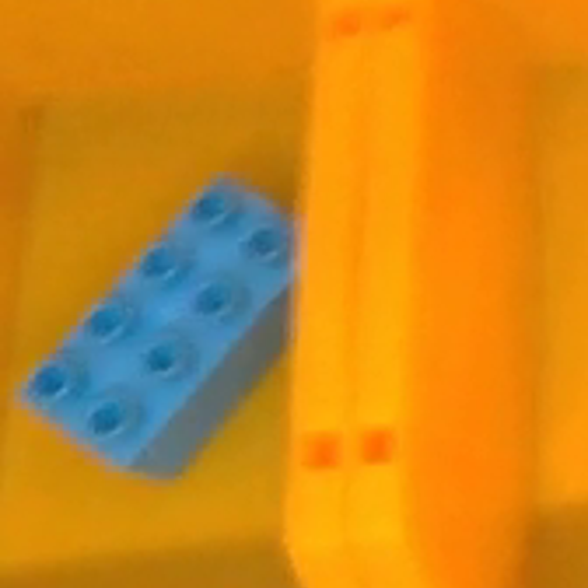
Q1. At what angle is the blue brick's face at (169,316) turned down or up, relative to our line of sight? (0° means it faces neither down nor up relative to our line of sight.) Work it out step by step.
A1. Normal (right, down, forward): [-0.40, -0.28, -0.87]
Result: up by 18 degrees

